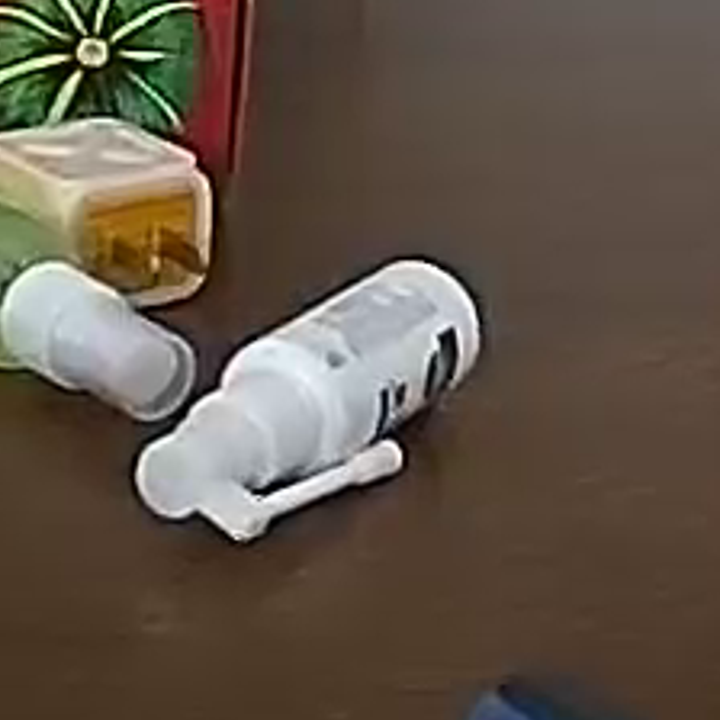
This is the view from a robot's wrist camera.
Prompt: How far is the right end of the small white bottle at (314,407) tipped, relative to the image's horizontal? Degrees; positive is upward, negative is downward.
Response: 36

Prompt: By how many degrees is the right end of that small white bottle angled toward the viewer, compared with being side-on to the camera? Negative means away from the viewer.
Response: -48

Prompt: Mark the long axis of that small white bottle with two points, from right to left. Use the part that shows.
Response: (468,291) and (157,521)

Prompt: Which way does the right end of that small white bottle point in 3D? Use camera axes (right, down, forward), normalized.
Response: (0.53, -0.39, 0.75)

